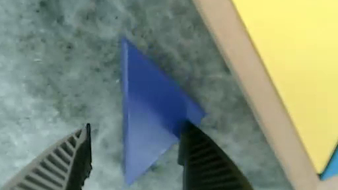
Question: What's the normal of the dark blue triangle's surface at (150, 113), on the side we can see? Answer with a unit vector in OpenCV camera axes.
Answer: x=0.16, y=0.35, z=-0.92

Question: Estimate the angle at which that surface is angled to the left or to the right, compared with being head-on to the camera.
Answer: To the right by 6 degrees.

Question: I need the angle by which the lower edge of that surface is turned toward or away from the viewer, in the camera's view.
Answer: Away from the viewer by 24 degrees.

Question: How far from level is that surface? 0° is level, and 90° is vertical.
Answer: 3 degrees.

